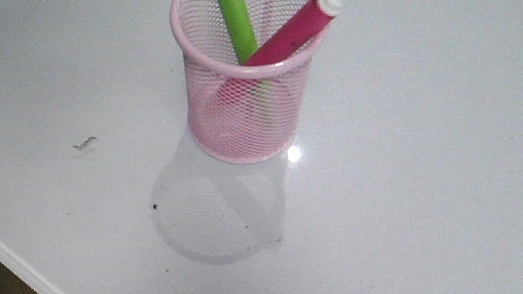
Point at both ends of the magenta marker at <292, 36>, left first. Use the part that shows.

<247, 67> and <342, 3>

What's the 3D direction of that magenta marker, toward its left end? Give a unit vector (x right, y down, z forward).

[-0.72, 0.34, 0.61]

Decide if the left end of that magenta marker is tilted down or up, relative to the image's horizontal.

down

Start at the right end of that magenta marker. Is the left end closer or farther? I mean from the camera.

farther

